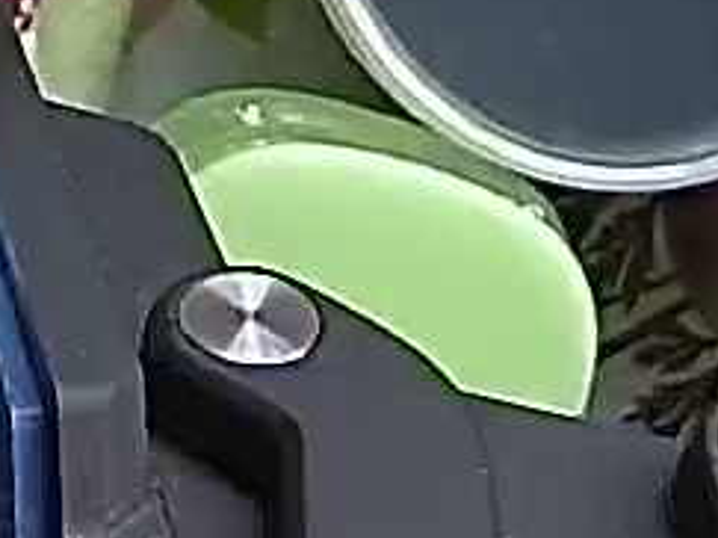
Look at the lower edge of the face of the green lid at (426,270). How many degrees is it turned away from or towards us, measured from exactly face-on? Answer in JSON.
{"direction": "away", "degrees": 4}
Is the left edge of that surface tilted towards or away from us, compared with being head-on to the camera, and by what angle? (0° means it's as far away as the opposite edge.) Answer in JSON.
{"direction": "towards", "degrees": 11}
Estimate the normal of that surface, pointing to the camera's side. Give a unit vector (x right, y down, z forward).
[0.16, 0.07, -0.99]
